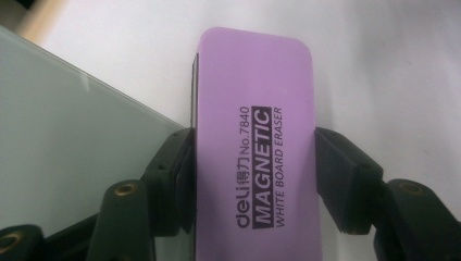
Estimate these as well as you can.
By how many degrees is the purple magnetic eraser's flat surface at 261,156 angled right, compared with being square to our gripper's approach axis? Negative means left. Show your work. Normal (right, down, forward): x=0.24, y=-0.15, z=-0.96
Fingers: x=0.00, y=-0.30, z=0.95
Result: 15
